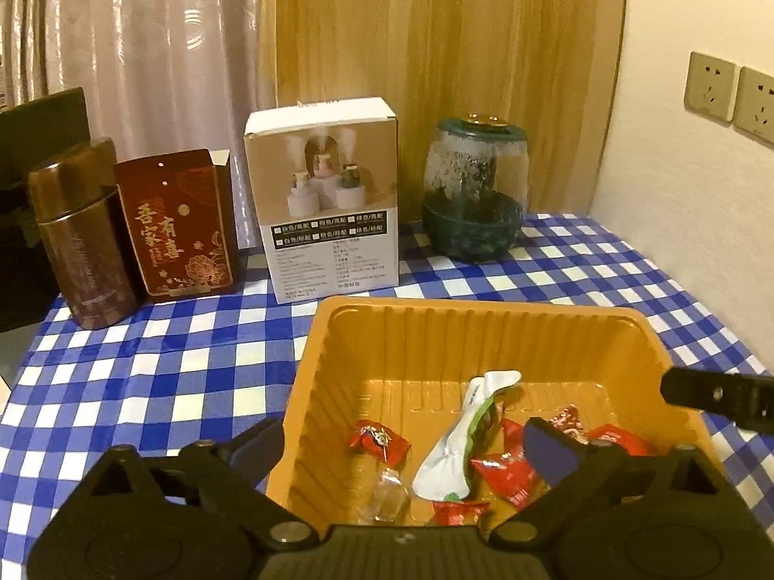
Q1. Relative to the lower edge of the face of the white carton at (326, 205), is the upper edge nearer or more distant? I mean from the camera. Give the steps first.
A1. Normal (right, down, forward): (0.21, 0.57, -0.80)
Result: Nearer.

